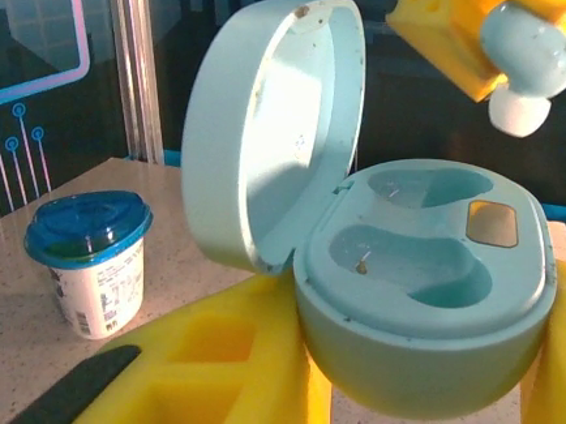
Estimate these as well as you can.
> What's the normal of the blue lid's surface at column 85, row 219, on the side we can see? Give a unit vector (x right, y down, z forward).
(0.02, -0.76, -0.65)
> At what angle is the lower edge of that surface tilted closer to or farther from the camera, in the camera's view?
closer by 50°
